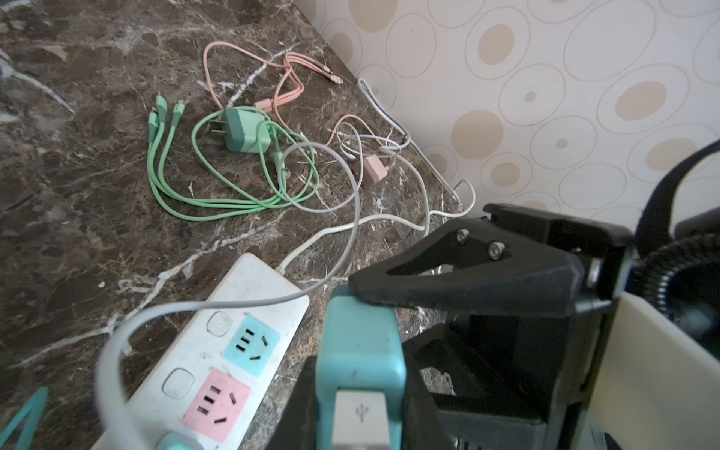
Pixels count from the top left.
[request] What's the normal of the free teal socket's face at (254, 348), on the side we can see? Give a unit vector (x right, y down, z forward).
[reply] [0.59, -0.37, -0.71]
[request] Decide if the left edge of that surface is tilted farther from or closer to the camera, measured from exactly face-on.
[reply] closer
